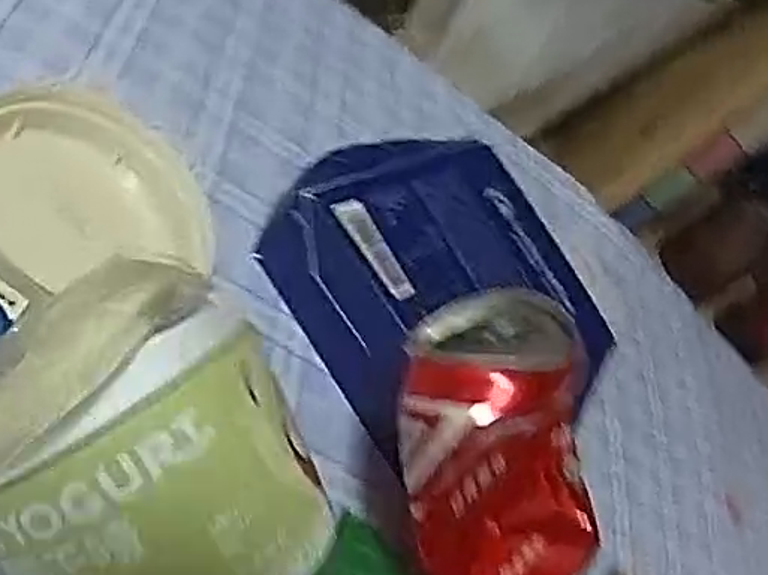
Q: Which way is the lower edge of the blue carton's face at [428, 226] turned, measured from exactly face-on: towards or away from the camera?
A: Towards
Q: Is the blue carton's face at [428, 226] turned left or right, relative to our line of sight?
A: Right
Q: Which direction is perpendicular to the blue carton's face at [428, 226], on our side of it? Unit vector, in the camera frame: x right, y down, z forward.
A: x=0.69, y=-0.46, z=-0.55
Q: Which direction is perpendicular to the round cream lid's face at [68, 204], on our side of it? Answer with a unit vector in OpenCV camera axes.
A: x=0.64, y=-0.54, z=-0.55
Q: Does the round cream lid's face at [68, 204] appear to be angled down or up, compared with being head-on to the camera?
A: Up
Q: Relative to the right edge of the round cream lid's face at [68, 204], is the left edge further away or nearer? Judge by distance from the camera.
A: Nearer
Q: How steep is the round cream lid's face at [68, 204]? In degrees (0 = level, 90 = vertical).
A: 2 deg
